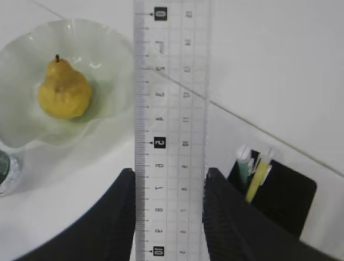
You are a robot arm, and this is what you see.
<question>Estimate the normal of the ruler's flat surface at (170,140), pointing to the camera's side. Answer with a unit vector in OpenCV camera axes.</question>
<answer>(0.10, 0.20, -0.97)</answer>
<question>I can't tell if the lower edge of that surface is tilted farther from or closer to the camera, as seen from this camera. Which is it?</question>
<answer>farther from the camera</answer>
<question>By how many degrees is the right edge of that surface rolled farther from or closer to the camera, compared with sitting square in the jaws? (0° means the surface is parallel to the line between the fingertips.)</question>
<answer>4 degrees farther from the camera</answer>
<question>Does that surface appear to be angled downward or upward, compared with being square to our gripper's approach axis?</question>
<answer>upward</answer>
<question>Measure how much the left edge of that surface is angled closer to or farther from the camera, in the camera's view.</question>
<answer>6 degrees closer to the camera</answer>
